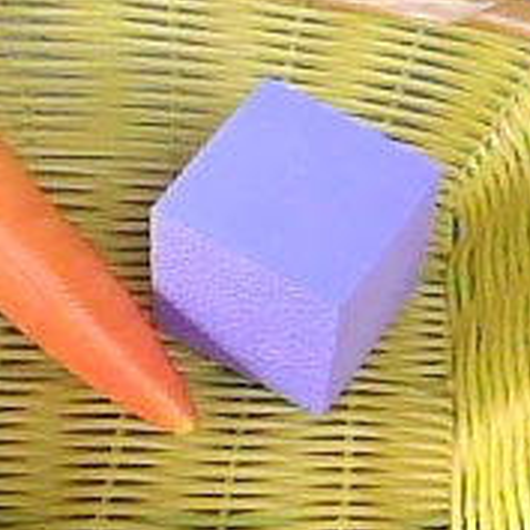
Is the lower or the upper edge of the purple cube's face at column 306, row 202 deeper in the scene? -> The upper edge
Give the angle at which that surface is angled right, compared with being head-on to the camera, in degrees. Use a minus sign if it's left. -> 6
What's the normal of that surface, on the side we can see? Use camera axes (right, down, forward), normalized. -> x=0.06, y=-0.57, z=-0.82
